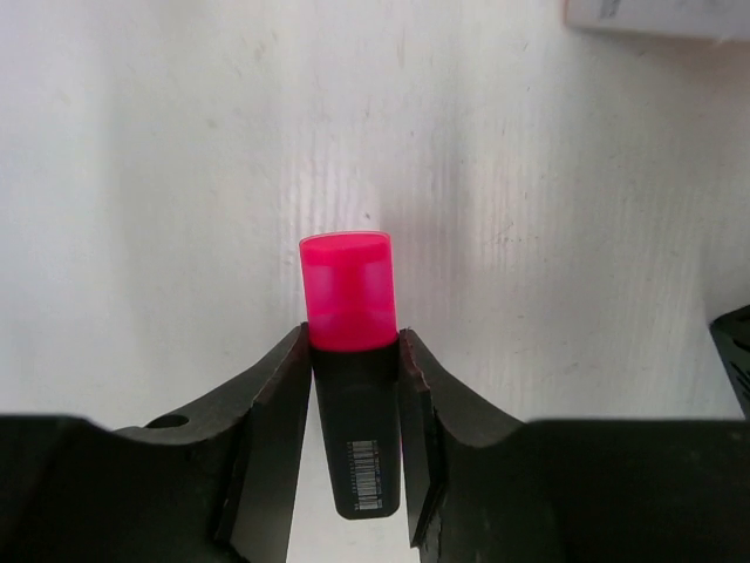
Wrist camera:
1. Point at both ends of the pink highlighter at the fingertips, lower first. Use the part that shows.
x=368, y=517 and x=342, y=232
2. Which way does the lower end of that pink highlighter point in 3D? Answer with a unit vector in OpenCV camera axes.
(0.06, 0.94, 0.33)
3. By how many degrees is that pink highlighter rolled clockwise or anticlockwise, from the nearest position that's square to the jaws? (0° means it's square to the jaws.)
5° anticlockwise
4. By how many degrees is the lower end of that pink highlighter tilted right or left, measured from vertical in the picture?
5° right
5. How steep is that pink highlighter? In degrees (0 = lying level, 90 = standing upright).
10°
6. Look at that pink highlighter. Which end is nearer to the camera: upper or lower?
The upper end
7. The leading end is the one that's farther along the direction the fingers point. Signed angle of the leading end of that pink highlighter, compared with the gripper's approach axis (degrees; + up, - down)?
60
